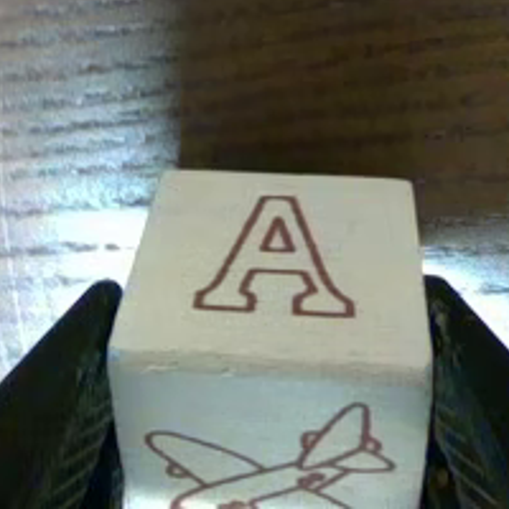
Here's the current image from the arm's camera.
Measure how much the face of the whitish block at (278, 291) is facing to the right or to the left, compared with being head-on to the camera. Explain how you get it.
Normal (right, down, forward): (0.03, -0.70, -0.71)
Result: to the right by 3°
